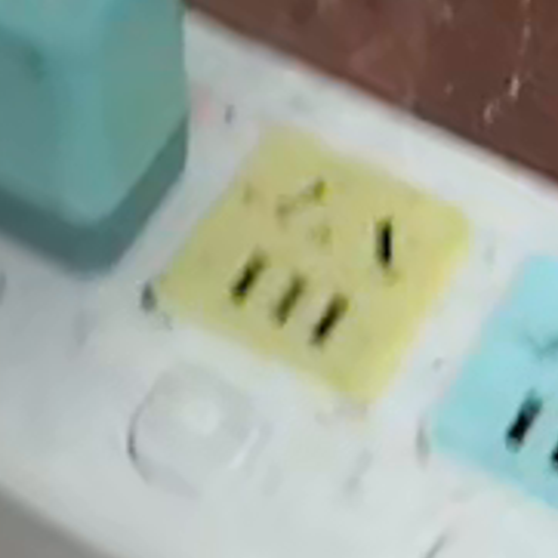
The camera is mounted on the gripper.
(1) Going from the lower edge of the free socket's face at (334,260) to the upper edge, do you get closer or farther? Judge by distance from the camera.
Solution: farther
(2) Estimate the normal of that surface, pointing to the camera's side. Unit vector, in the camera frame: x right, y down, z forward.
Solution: (0.00, -0.58, -0.81)
